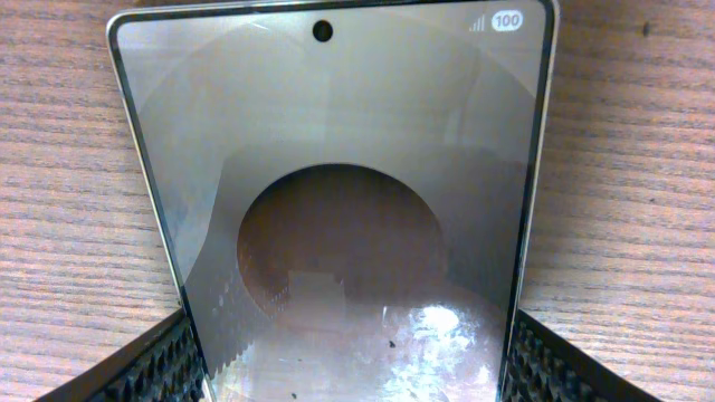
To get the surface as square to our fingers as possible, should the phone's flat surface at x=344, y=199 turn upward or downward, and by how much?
turn it 4 degrees downward

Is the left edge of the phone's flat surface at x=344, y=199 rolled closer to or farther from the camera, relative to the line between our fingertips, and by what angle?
1 degree farther from the camera

